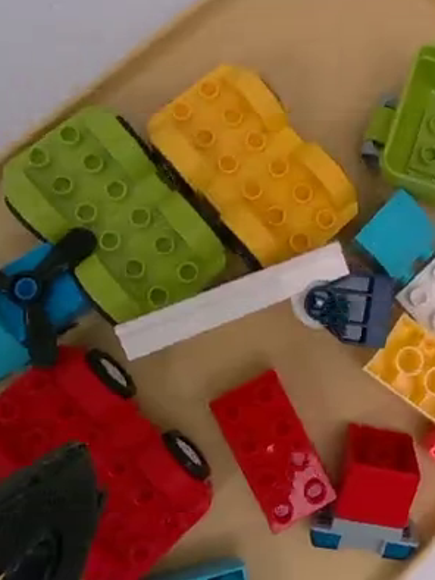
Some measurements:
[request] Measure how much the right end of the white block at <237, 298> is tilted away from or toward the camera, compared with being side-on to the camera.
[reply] Toward by 3°
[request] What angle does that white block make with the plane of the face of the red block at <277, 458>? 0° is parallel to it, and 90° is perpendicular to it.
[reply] 2°
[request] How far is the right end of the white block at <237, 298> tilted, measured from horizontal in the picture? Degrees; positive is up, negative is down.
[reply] 22
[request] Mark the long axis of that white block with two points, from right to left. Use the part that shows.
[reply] <343, 254> and <120, 345>
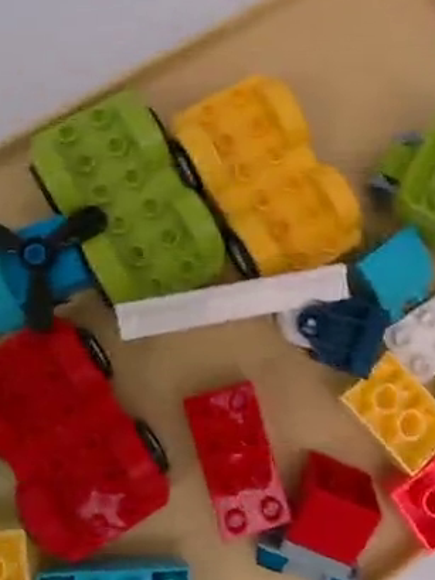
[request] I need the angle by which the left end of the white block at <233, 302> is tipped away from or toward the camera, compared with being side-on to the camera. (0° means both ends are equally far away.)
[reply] Toward by 7°
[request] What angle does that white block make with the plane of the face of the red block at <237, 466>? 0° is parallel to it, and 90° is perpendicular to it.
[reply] 3°
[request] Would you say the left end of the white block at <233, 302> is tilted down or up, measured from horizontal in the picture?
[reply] Down
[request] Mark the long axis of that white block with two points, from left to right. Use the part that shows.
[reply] <118, 325> and <348, 279>
